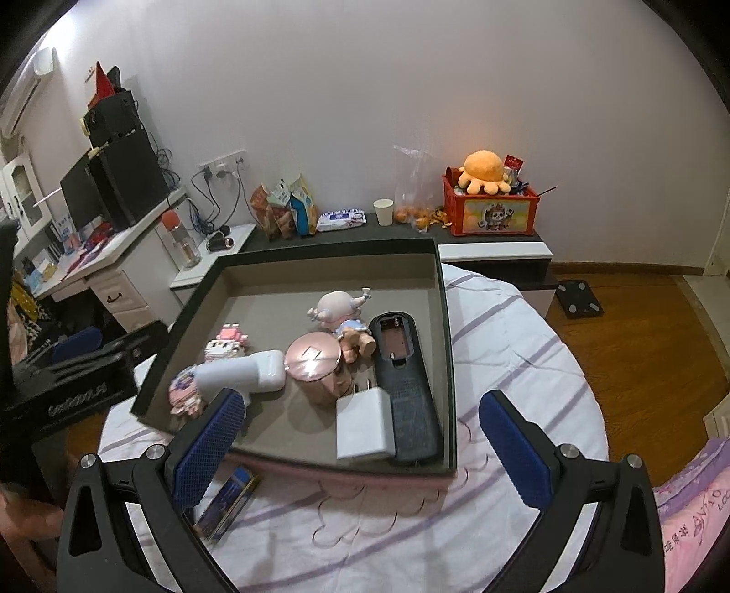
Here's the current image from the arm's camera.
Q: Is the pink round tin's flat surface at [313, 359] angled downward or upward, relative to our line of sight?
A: Up.
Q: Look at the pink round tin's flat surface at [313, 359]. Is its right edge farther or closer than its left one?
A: Closer.
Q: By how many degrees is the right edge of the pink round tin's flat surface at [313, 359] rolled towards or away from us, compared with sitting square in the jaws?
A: 9° towards.
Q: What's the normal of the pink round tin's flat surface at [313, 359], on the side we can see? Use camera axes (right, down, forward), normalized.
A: [-0.14, -0.72, -0.68]
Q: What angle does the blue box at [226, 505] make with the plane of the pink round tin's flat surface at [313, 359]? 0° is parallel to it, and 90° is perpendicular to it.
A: 0°.
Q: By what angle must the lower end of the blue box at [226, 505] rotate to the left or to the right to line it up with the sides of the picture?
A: Turn it 36° right.
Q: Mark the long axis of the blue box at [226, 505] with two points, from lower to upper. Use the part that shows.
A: [202, 538] and [251, 471]
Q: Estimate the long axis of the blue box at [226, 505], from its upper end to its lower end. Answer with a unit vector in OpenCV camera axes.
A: [-0.49, 0.65, -0.58]
